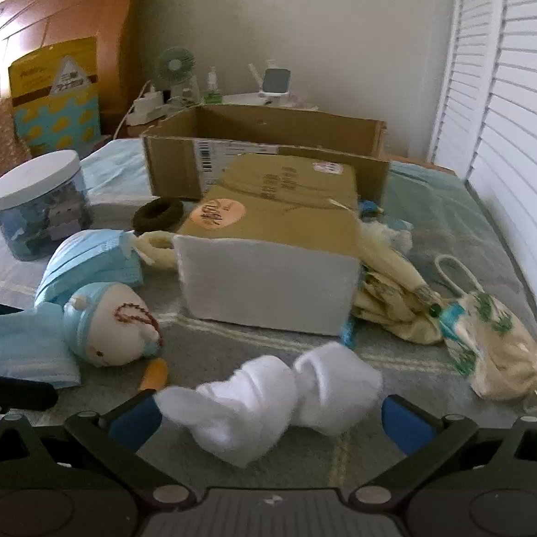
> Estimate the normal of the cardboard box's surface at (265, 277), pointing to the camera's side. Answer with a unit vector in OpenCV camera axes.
(-0.18, 0.56, -0.81)
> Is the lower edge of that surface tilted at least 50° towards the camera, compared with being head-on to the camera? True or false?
False.
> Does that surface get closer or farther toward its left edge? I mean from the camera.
Farther.
